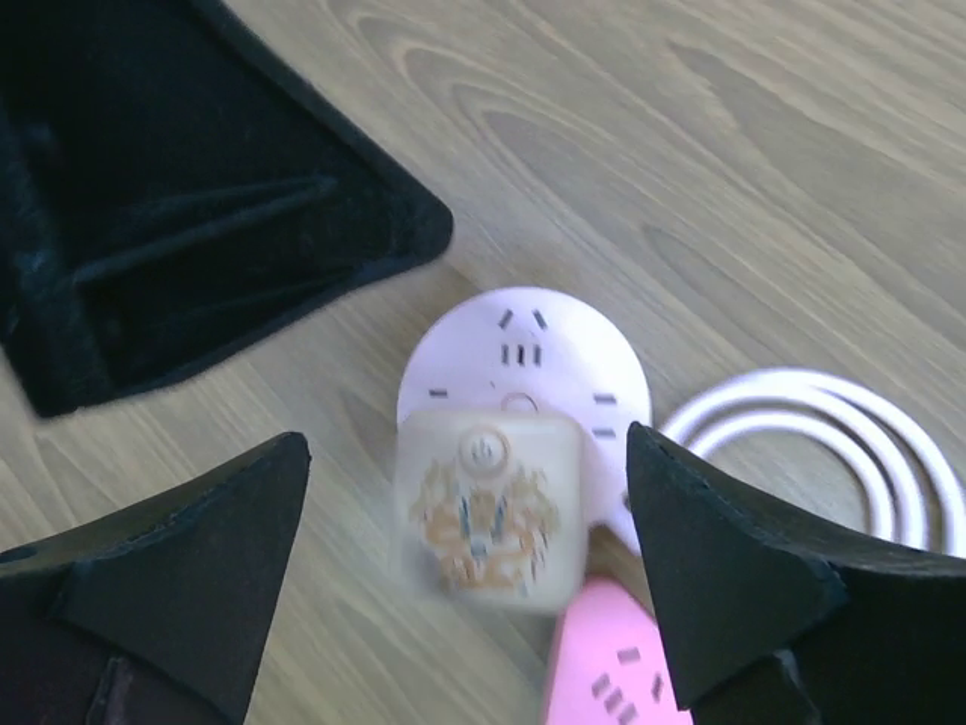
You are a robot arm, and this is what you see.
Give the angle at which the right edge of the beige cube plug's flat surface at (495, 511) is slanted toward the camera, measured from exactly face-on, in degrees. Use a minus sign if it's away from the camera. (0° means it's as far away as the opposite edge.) 11
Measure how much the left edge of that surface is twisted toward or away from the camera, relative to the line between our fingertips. 11 degrees away
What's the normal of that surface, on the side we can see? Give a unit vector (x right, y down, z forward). x=-0.20, y=-0.13, z=-0.97
